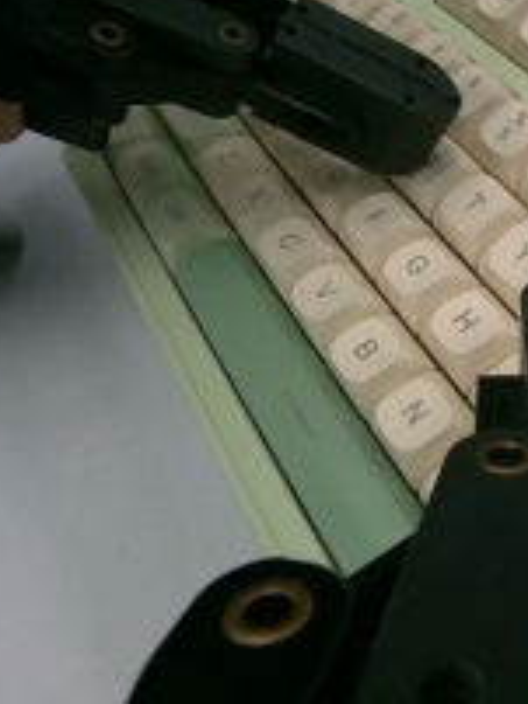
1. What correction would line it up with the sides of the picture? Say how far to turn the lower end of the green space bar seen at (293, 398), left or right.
turn it 31 degrees left
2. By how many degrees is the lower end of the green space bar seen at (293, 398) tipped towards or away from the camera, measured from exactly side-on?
38 degrees towards
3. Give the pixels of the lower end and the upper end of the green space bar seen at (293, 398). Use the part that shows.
(384, 552) and (202, 244)
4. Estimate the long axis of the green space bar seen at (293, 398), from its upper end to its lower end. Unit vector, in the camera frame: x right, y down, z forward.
[0.38, 0.66, -0.65]
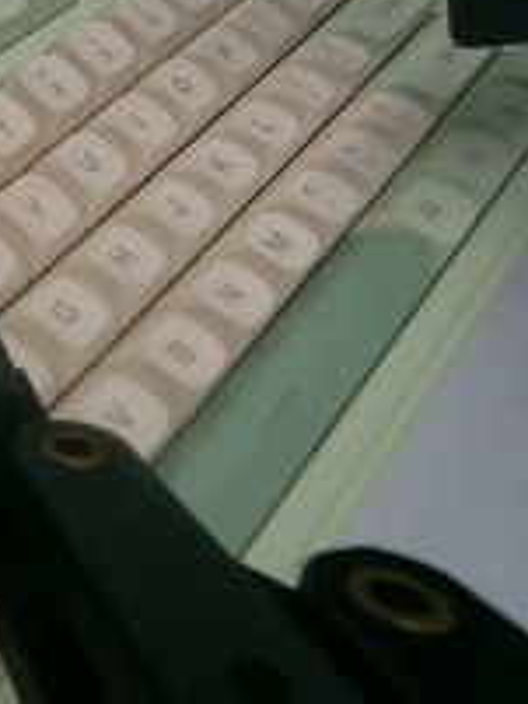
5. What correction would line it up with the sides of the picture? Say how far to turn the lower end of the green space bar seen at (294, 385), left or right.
turn it 38 degrees right
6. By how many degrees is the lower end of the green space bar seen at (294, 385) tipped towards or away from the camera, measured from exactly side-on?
45 degrees towards
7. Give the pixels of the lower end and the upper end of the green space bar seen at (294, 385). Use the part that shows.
(189, 521) and (409, 235)
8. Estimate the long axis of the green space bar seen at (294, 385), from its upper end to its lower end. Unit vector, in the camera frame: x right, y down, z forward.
[-0.43, 0.59, -0.69]
